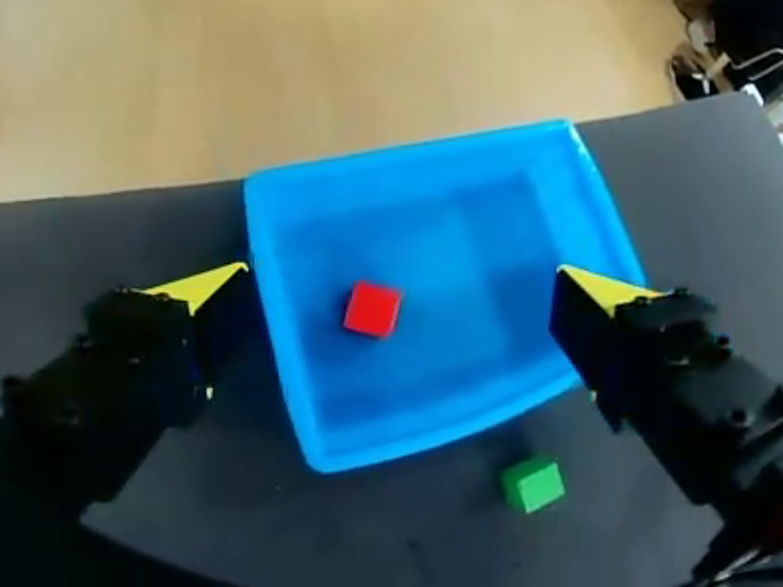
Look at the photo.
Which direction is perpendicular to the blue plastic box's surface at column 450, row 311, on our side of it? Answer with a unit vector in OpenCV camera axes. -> x=0.18, y=-0.13, z=-0.98
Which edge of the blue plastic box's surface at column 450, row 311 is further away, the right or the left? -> the right edge
